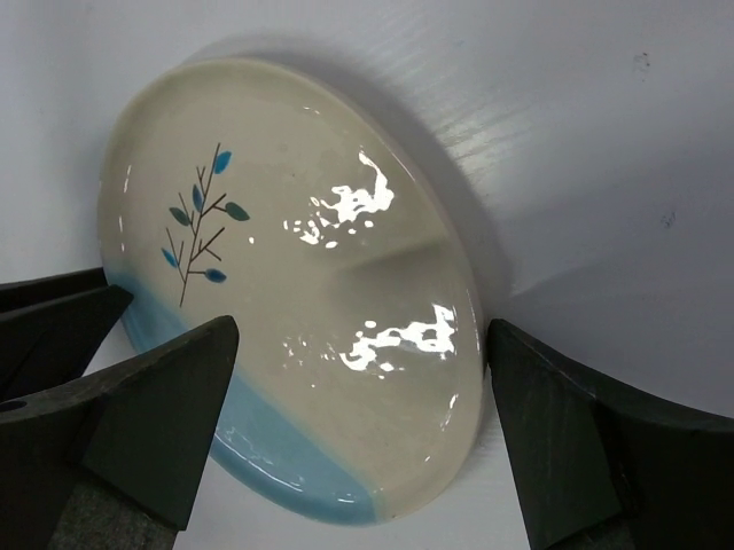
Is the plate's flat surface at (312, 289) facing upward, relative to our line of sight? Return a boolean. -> false
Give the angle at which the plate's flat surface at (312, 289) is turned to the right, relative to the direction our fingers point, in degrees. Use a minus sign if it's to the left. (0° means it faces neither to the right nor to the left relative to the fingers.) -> -31
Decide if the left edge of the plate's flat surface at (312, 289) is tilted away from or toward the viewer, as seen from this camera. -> away
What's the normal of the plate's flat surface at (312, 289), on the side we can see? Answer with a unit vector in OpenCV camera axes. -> x=-0.50, y=0.31, z=-0.81
